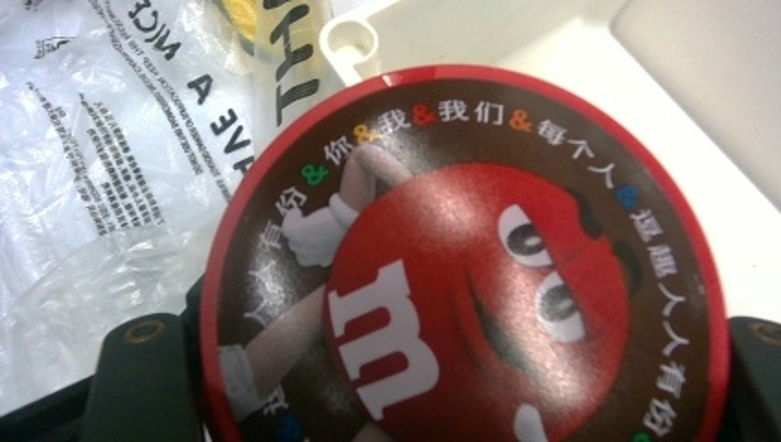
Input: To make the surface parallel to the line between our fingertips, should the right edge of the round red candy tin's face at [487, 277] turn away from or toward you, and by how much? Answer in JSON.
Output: {"turn": "none", "degrees": 0}
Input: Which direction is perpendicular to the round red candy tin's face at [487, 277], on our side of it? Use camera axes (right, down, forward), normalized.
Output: (0.01, -0.18, -0.98)
